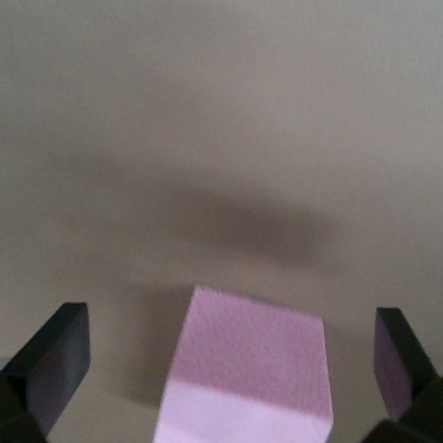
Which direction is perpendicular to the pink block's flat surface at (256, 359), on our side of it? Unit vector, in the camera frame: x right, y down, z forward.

x=0.14, y=-0.88, z=-0.46

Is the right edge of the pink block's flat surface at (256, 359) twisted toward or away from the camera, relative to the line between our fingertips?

Away.

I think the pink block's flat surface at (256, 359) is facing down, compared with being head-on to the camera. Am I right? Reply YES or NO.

NO

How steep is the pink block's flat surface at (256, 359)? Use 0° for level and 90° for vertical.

89°.

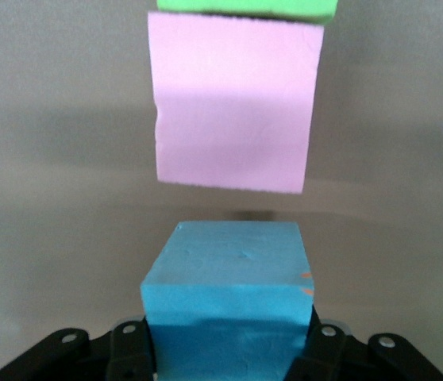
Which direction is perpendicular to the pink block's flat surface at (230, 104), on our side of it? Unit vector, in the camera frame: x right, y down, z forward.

x=-0.12, y=0.37, z=-0.92

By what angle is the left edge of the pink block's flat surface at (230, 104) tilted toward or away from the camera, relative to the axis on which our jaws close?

Away by 1°.

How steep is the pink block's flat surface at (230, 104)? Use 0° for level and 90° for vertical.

1°.

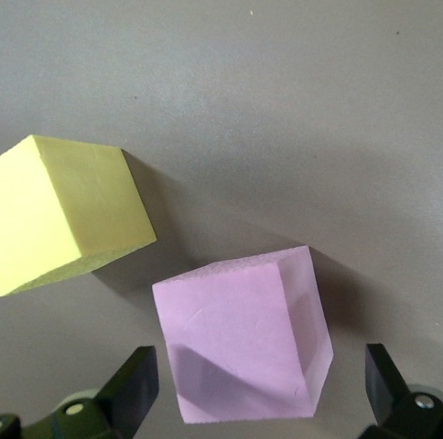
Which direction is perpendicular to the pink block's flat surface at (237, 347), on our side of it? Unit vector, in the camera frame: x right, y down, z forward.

x=-0.41, y=0.05, z=-0.91

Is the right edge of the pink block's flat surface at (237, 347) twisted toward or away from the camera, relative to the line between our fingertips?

Toward.

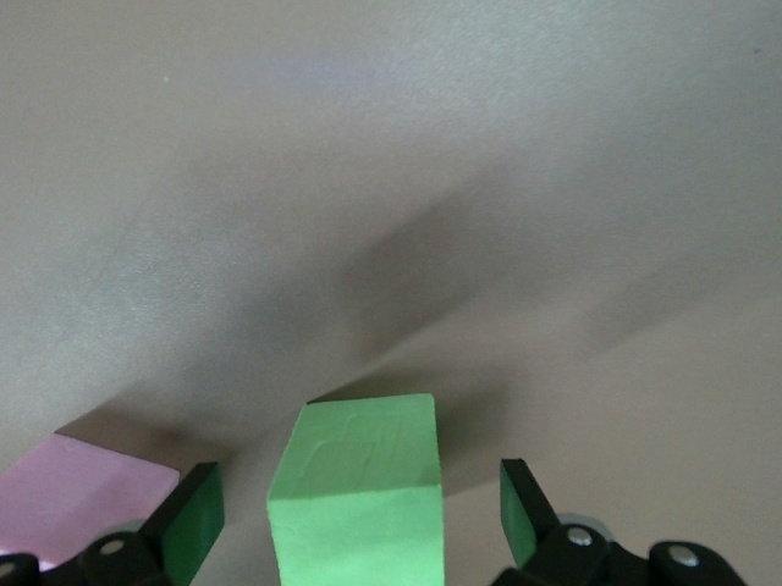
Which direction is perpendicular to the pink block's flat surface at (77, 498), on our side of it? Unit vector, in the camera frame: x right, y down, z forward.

x=0.34, y=-0.89, z=-0.32

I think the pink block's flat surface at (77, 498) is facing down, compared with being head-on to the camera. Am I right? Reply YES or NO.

NO

